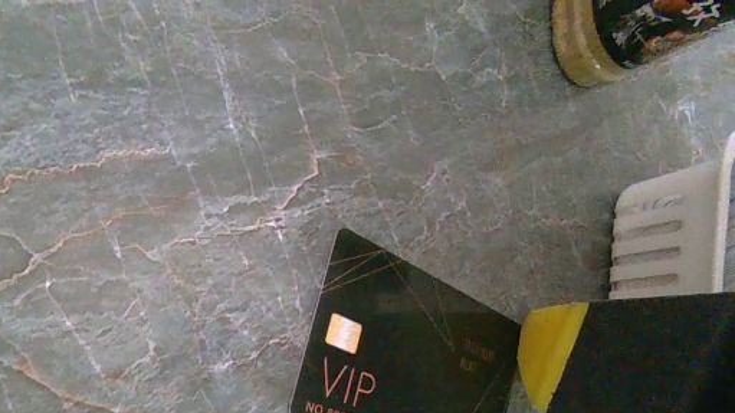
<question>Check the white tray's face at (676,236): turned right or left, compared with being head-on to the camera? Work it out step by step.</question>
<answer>Normal (right, down, forward): x=-0.88, y=-0.23, z=-0.41
Result: left</answer>
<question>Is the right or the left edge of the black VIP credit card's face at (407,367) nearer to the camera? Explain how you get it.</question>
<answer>Normal (right, down, forward): x=0.65, y=-0.19, z=-0.74
Result: left</answer>
